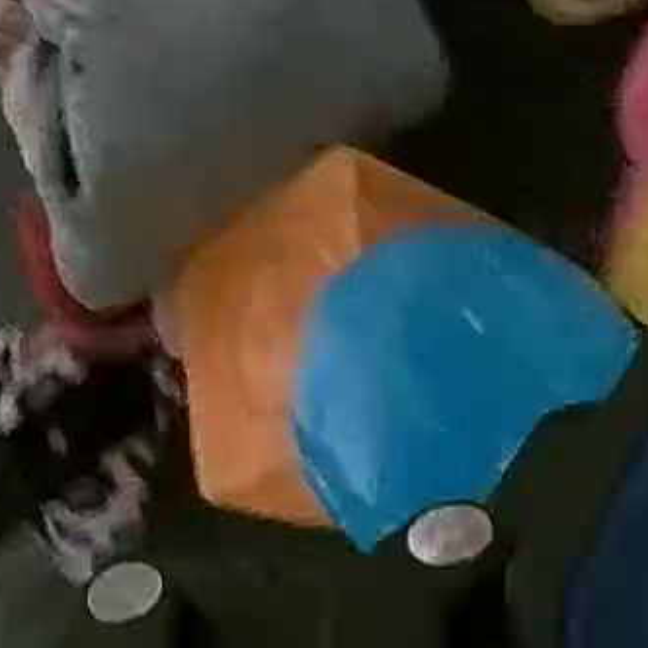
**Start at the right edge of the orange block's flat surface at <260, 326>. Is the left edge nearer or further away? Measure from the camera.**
Further away.

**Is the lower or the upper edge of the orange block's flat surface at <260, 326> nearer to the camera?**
Lower.

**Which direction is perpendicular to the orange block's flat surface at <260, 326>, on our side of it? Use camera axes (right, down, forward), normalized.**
(-0.71, -0.14, -0.69)

